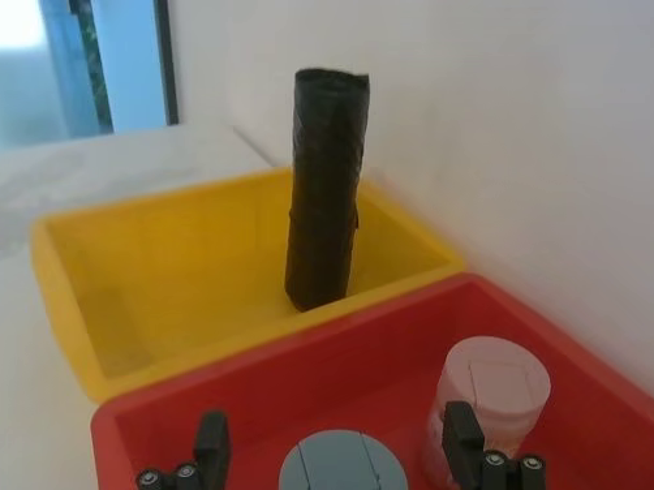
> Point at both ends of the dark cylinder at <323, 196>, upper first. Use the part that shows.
<335, 70> and <313, 310>
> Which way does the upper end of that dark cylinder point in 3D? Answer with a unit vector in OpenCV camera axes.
(0.08, -0.84, -0.54)
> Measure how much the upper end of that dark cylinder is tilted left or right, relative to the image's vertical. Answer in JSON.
{"direction": "right", "degrees": 5}
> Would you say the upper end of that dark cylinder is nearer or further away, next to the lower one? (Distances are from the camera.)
nearer
